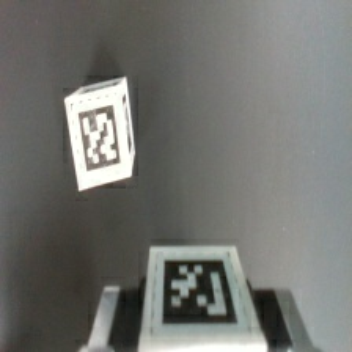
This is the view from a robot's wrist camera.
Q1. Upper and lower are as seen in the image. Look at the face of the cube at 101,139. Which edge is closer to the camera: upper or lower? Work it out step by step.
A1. Normal (right, down, forward): [0.13, 0.30, -0.94]
Result: upper

